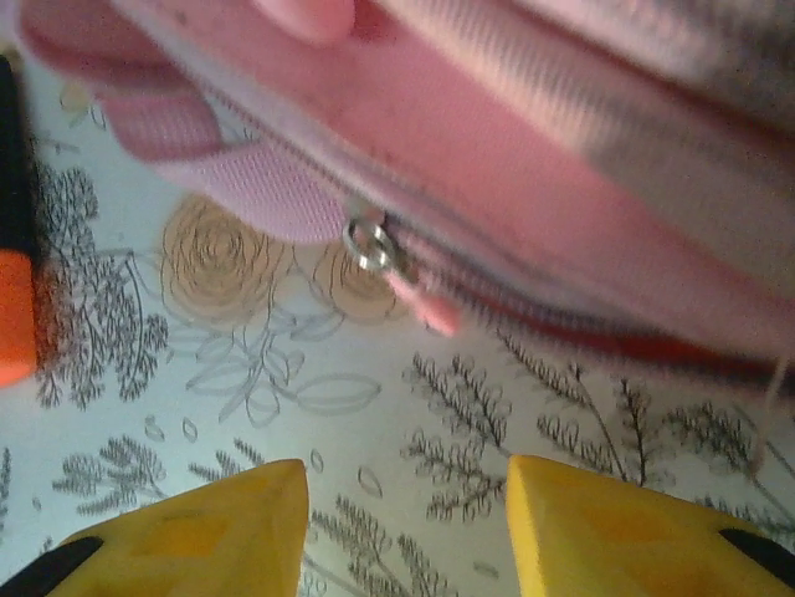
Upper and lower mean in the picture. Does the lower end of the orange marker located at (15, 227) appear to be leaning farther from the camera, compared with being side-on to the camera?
no

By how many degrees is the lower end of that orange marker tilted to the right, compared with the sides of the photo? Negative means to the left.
1

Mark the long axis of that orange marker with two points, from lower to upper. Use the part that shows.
(18, 384) and (11, 59)

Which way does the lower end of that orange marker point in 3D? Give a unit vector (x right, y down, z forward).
(0.27, 0.91, -0.33)

